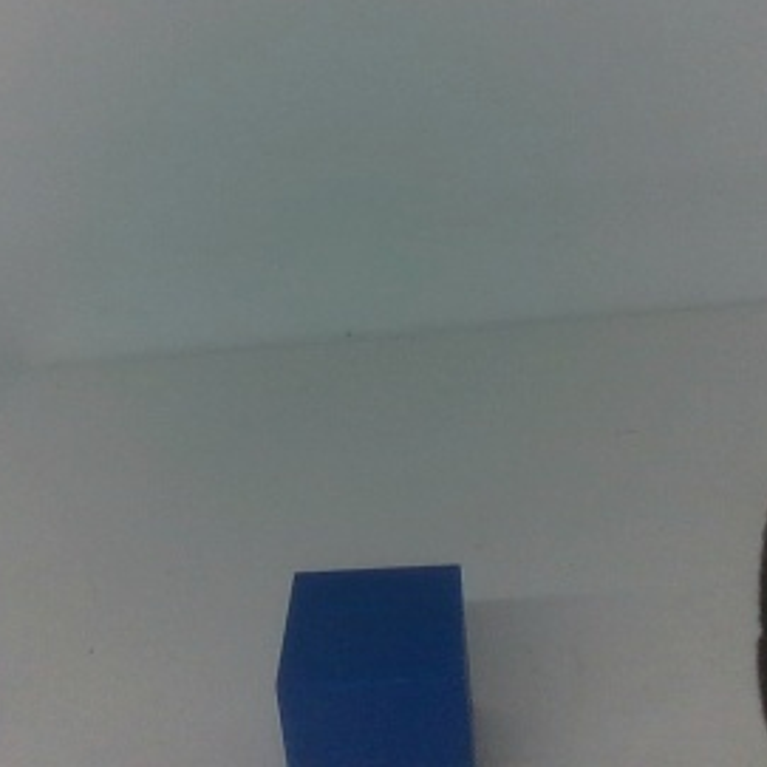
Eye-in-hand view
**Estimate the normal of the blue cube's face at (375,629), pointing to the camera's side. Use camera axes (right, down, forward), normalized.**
(-0.13, -0.87, -0.48)

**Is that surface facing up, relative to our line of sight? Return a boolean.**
true

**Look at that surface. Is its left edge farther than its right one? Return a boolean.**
true

